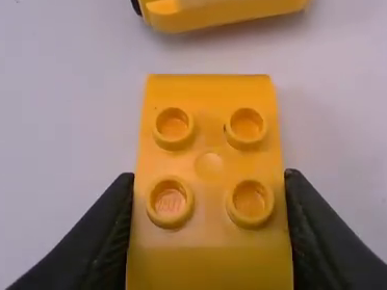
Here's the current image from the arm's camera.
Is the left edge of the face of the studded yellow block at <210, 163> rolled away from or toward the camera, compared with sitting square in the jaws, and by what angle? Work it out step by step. Normal (right, down, forward): (-0.03, -0.39, -0.92)
Line between the fingertips: (1.00, 0.00, -0.04)
Result: 0°.
